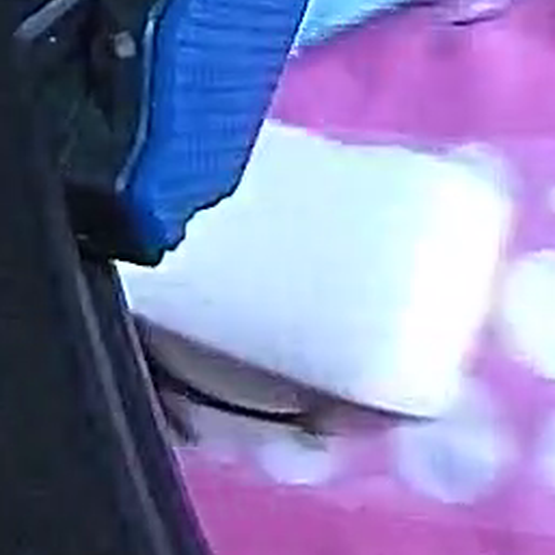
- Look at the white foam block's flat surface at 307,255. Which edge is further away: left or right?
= left
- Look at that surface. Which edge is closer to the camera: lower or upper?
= lower
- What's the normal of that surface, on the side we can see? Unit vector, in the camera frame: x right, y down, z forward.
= (-0.42, -0.17, -0.89)
